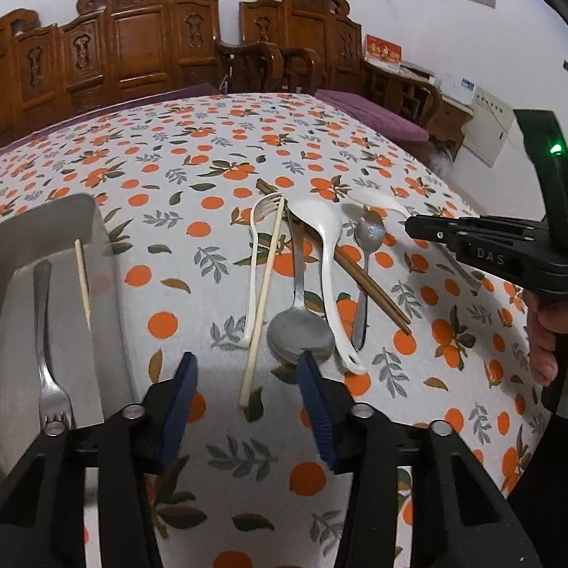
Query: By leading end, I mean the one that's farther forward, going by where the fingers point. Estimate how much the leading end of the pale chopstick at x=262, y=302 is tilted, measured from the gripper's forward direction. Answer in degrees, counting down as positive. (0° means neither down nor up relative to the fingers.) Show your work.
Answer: Ends: upper x=282, y=196; lower x=241, y=407
Axis, lower to upper (right, down, forward): (0.11, -0.80, 0.59)
Fingers: (-0.13, -0.24, 0.96)
Result: -40
